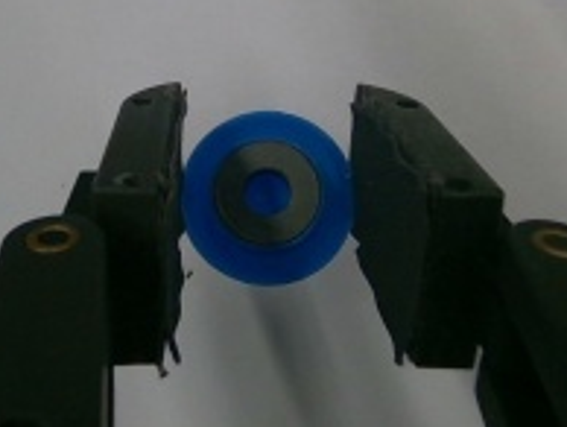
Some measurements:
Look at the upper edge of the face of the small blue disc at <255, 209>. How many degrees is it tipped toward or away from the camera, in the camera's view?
Toward by 2 deg.
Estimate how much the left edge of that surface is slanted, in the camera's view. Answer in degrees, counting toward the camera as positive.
-6
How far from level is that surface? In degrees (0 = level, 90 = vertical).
17 deg.
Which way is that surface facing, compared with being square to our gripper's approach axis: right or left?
Left.
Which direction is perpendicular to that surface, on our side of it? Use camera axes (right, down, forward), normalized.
(-0.06, 0.04, -1.00)
